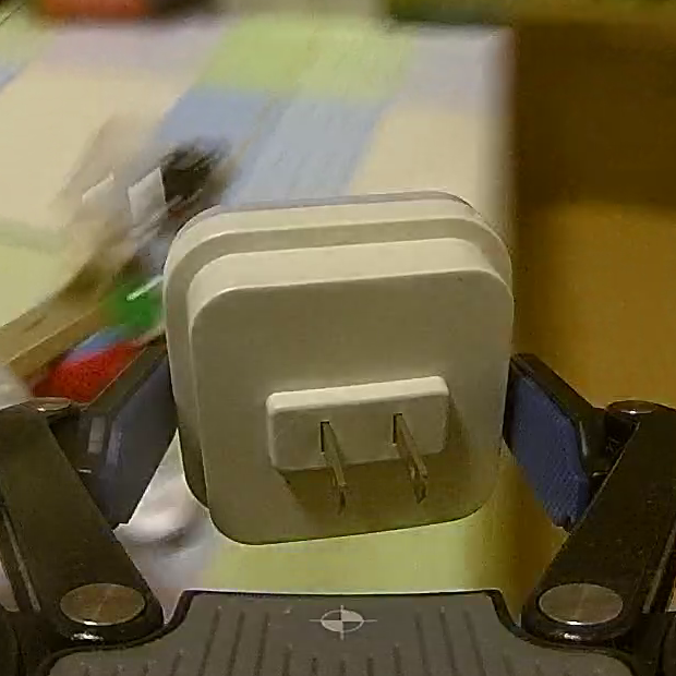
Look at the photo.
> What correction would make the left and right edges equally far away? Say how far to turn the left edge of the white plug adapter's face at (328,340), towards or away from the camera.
turn it away from the camera by 5 degrees
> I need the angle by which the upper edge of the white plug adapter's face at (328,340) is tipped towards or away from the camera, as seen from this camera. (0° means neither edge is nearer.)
towards by 23 degrees
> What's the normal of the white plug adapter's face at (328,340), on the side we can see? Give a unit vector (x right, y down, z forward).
x=0.09, y=0.39, z=-0.92
